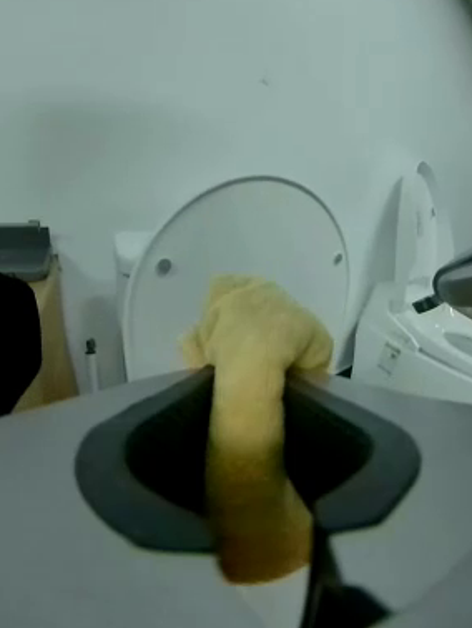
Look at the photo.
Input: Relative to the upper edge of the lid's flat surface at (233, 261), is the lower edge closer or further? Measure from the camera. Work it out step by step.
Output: Normal (right, down, forward): (0.49, 0.36, -0.79)
Result: Further
